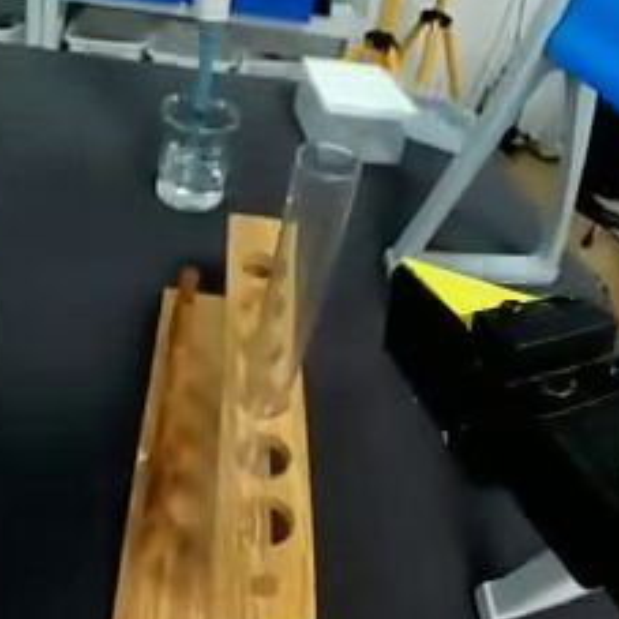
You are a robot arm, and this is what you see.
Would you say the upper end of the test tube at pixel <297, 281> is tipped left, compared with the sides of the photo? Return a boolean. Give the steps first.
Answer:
Ends: upper <332, 145>; lower <257, 414>
Result: false
